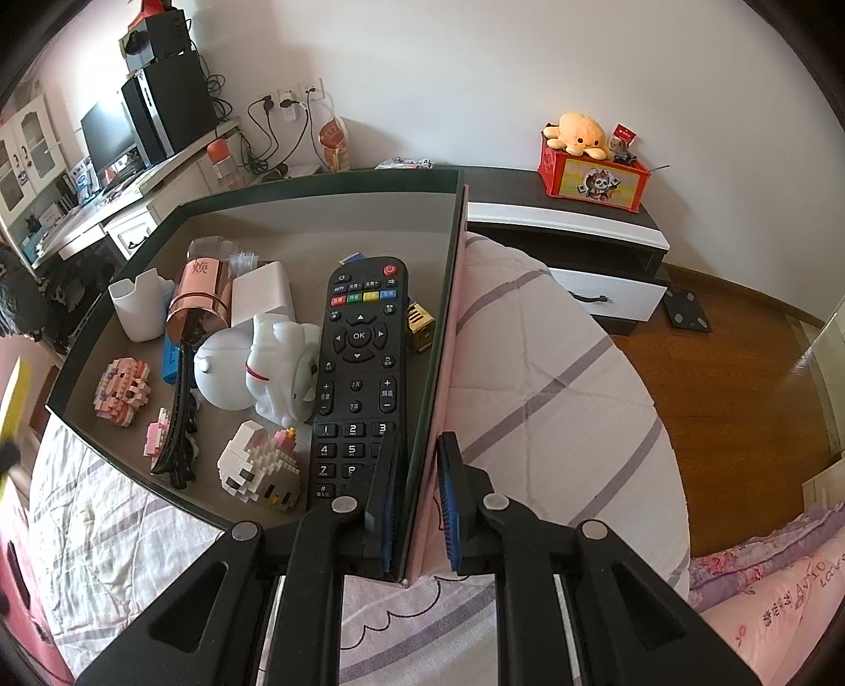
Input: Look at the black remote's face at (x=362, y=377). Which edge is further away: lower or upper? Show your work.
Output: Normal (right, down, forward): (-0.15, -0.49, -0.86)
Result: The upper edge.
